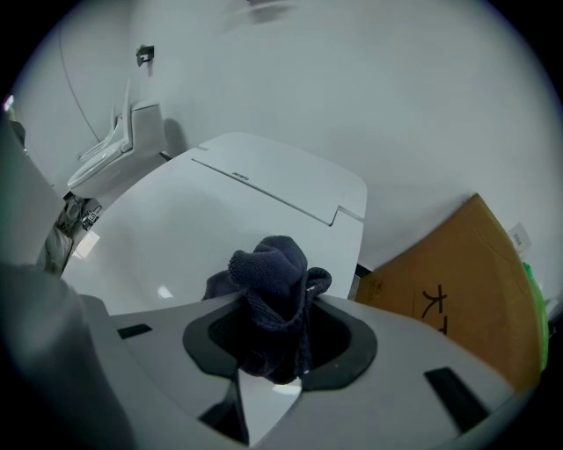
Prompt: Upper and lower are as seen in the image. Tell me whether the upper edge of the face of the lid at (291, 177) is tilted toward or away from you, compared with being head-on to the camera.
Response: away

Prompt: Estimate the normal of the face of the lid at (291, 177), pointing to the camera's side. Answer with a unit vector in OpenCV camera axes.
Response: (0.14, -0.56, -0.82)

